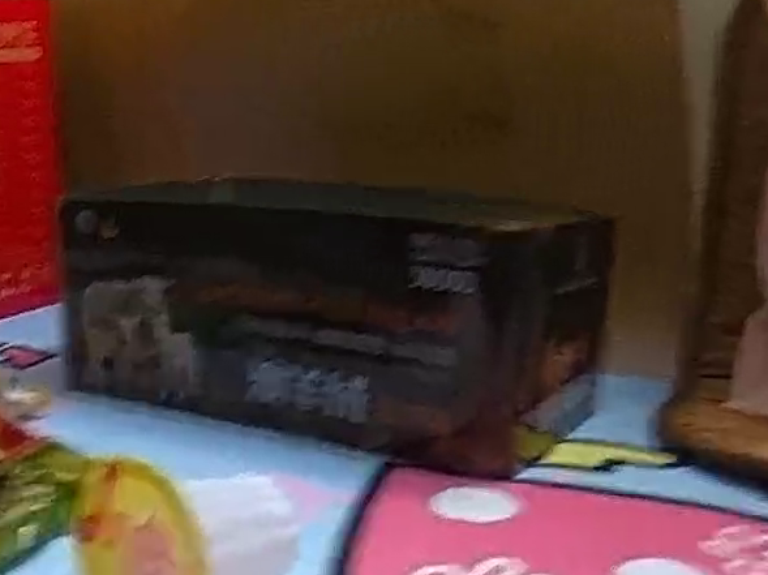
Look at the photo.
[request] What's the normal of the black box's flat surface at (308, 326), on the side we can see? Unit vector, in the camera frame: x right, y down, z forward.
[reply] x=-0.45, y=0.13, z=-0.88
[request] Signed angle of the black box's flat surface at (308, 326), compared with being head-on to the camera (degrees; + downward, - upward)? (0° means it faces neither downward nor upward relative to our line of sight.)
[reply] 11
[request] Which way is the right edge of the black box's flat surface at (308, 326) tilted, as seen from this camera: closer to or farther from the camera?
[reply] closer
